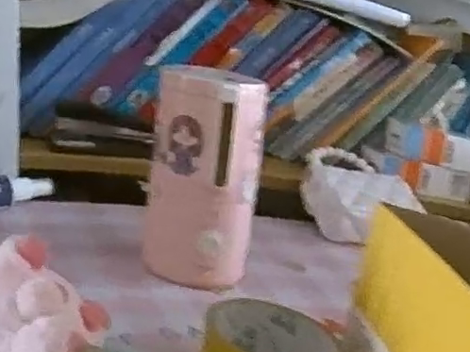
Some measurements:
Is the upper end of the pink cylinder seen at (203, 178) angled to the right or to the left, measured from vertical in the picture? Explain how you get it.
Ends: upper (216, 70); lower (186, 286)
Result: Right.
